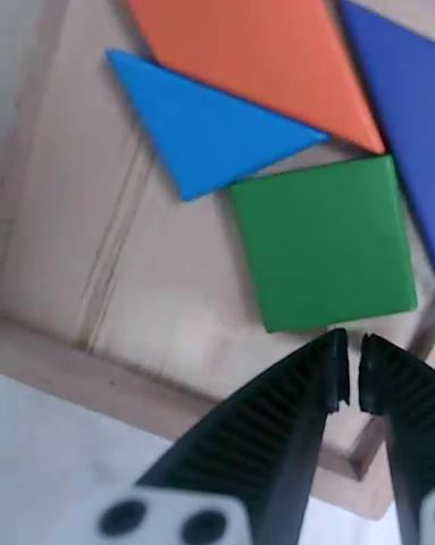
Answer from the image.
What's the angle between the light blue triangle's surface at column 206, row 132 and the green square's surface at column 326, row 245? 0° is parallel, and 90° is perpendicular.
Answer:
2 degrees
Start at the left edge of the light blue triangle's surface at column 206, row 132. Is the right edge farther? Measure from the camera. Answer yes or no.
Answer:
no
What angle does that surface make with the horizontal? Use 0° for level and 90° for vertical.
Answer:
2 degrees
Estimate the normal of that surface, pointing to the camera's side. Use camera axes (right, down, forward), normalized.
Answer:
[-0.33, 0.33, -0.89]
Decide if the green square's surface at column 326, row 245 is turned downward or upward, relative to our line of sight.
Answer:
downward
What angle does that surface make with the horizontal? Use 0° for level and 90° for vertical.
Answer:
1 degree
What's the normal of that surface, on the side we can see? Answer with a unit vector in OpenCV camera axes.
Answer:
[-0.32, 0.30, -0.90]
